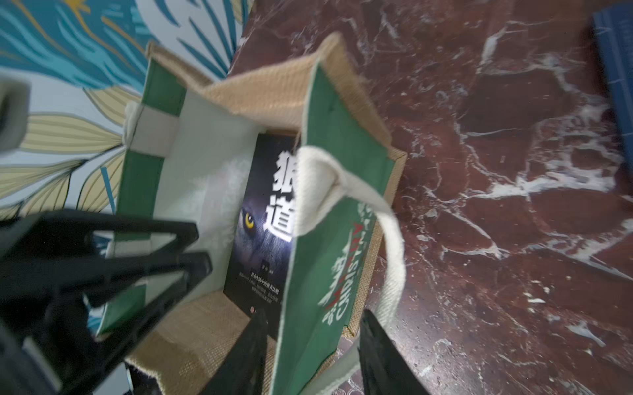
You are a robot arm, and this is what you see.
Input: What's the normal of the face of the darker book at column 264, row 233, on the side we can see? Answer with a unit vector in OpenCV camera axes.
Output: x=-0.54, y=-0.12, z=-0.83
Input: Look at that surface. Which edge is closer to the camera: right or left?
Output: Right
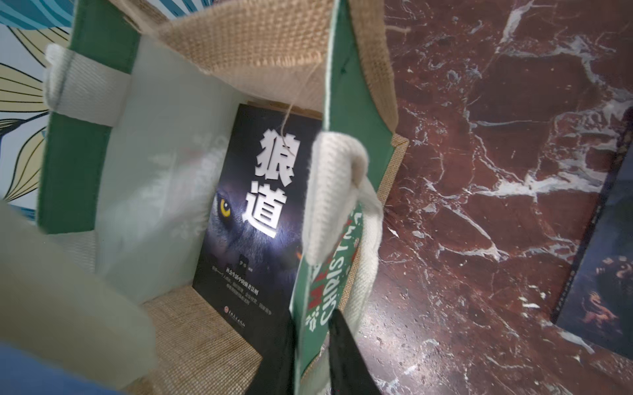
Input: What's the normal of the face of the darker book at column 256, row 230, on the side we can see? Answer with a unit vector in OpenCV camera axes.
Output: x=-0.46, y=-0.06, z=-0.89
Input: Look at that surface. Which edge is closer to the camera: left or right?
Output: Right
